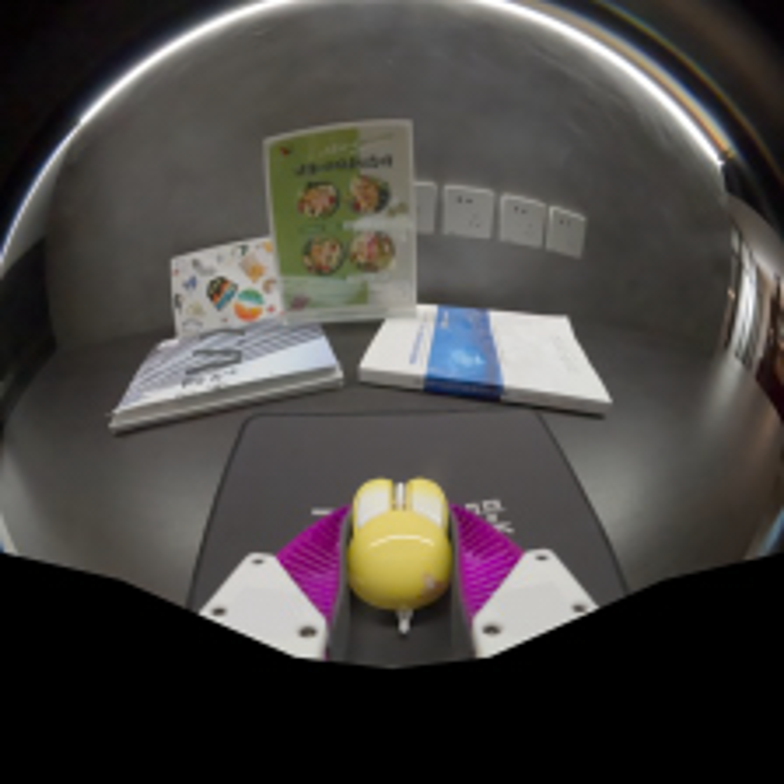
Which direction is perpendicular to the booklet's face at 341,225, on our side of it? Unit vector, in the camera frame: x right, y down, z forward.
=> (0.03, 0.57, -0.82)
